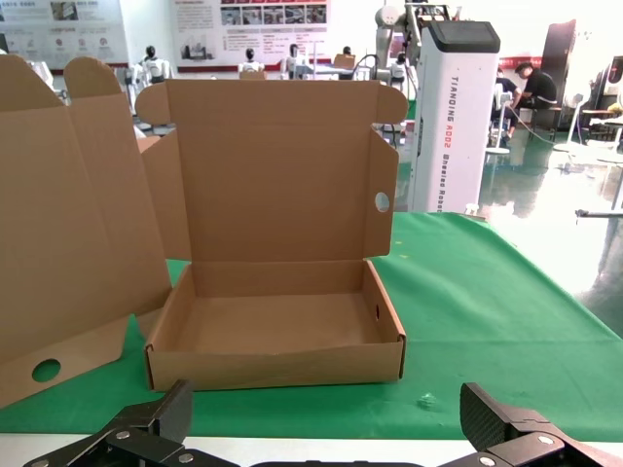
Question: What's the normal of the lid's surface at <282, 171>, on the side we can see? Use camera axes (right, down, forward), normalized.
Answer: [0.07, 0.40, -0.91]

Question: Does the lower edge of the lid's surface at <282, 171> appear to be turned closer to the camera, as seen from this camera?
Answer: No.

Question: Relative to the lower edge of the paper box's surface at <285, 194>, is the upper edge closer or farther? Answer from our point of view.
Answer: Closer.

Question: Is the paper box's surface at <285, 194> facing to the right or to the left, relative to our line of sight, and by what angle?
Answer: 1° right.

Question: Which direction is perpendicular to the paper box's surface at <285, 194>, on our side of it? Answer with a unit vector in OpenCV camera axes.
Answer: [0.08, 0.39, -0.92]

